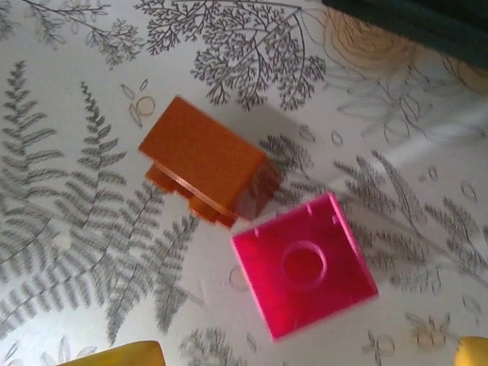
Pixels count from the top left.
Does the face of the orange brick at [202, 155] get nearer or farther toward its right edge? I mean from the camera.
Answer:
nearer
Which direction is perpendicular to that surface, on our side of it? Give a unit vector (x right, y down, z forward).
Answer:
(-0.25, -0.23, -0.94)
